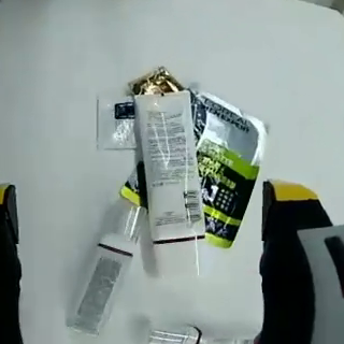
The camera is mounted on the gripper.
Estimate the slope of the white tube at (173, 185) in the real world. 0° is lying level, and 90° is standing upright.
5°

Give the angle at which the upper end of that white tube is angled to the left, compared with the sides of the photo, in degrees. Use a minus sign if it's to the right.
7

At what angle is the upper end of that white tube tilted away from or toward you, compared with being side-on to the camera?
22° away

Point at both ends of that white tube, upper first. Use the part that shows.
(160, 92) and (183, 275)

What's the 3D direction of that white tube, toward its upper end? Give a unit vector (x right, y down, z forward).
[-0.13, -0.92, 0.37]

